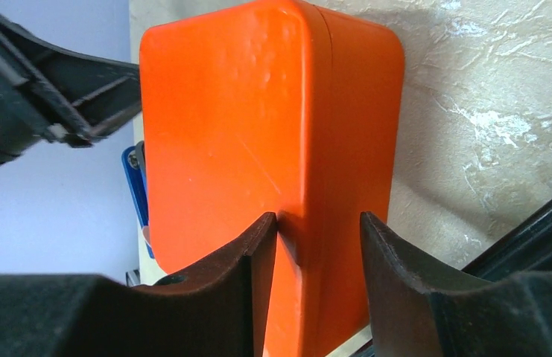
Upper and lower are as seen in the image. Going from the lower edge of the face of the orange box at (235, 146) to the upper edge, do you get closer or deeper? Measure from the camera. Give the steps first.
Normal (right, down, forward): x=-0.78, y=0.16, z=-0.61
Result: Closer
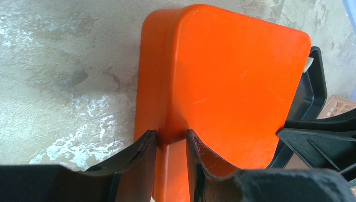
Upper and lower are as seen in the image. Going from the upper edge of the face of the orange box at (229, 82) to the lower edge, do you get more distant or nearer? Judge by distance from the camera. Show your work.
Normal (right, down, forward): x=0.50, y=0.33, z=-0.80
Result: More distant
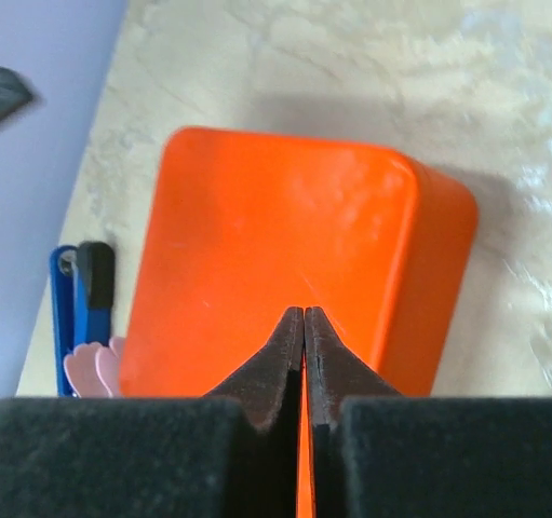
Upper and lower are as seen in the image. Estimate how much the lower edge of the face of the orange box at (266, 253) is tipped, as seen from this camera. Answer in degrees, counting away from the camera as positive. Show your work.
Normal (right, down, forward): x=-0.68, y=-0.06, z=-0.73
Result: -6
